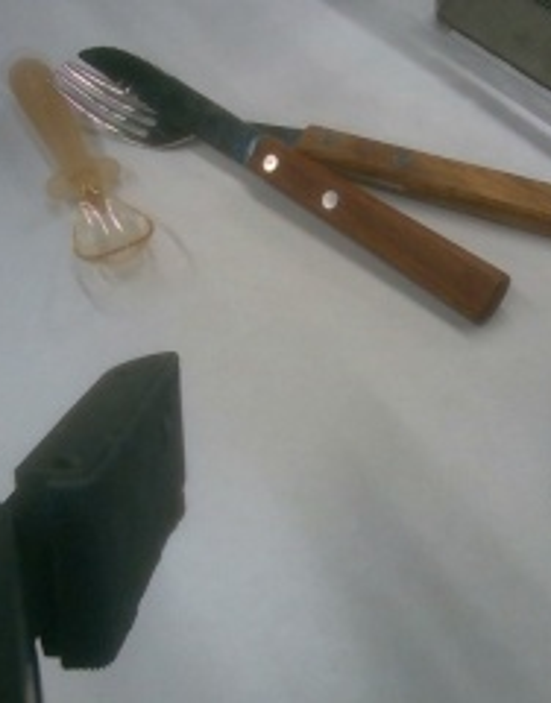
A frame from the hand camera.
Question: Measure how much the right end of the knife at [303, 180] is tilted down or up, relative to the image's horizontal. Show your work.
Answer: Ends: right [500, 302]; left [84, 45]
Result: 32 degrees down

